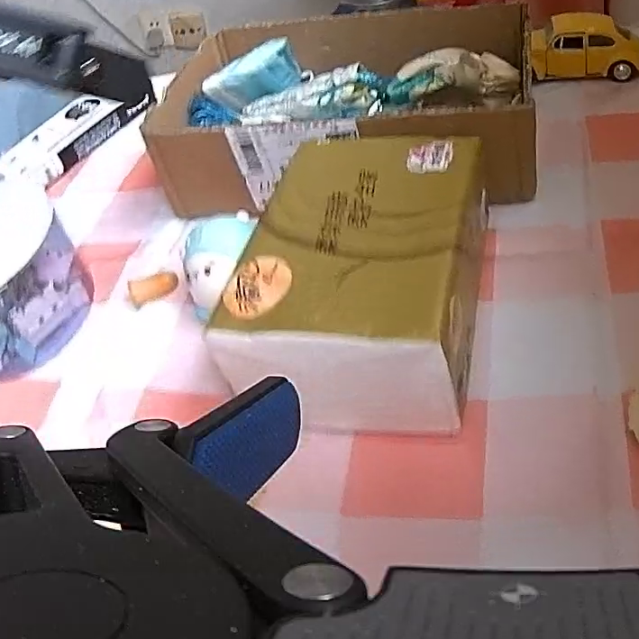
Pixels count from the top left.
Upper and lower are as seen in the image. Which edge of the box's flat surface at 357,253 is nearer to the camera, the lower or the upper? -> Lower
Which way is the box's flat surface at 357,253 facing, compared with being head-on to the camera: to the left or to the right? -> Left
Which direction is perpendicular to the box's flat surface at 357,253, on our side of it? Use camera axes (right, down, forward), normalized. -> x=-0.25, y=-0.66, z=-0.71
